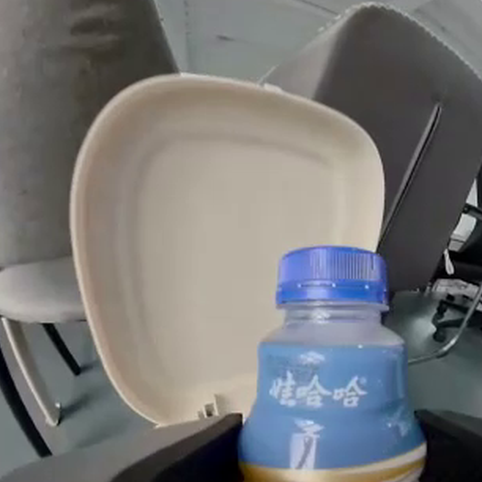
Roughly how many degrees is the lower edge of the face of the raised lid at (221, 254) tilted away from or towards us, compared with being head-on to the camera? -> away from us by 16°
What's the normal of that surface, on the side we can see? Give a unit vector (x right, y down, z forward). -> [0.20, 0.22, -0.95]
